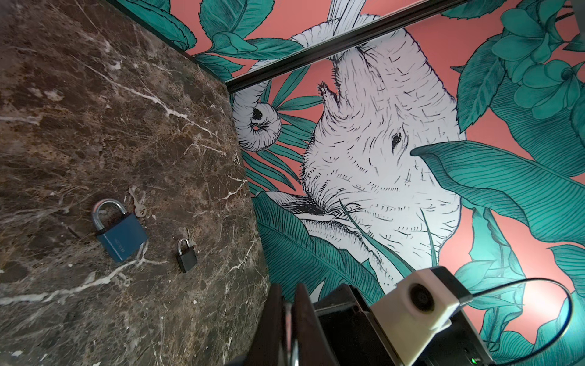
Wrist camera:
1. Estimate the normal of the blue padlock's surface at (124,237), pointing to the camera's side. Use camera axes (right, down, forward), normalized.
(0.95, -0.21, -0.25)
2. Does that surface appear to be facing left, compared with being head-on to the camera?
nope
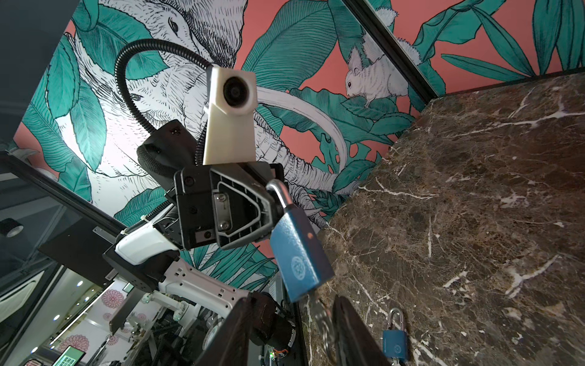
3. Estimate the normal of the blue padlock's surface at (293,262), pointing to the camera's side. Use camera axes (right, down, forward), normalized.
(-0.72, -0.02, -0.69)
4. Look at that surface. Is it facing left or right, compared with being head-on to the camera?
left
